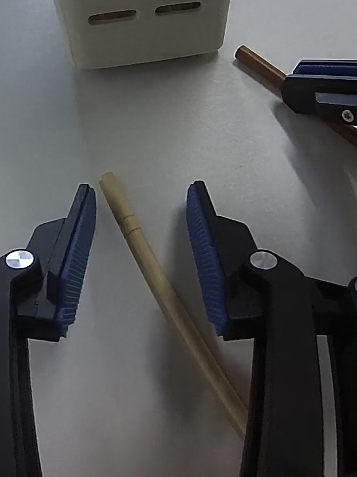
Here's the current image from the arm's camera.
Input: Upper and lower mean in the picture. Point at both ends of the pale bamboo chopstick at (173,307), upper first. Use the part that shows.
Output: (101,174) and (252,432)
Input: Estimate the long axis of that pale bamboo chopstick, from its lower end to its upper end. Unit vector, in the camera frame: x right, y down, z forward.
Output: [-0.50, -0.85, 0.15]
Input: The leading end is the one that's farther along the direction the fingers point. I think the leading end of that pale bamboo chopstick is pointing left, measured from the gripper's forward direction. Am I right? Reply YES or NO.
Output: YES
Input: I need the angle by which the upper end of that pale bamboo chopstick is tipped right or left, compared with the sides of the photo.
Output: left by 30°
